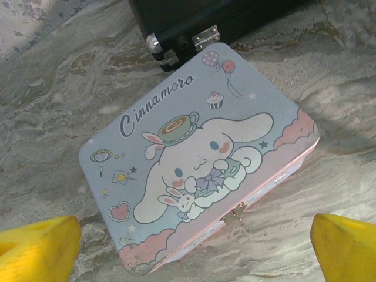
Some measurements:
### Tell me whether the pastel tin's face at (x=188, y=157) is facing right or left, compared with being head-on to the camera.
Left.

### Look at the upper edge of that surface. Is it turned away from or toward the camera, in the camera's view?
Away.

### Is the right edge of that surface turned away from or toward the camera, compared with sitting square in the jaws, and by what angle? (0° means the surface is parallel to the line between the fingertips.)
Toward by 16°.

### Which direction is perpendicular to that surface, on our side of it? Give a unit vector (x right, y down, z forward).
[-0.30, -0.34, -0.89]

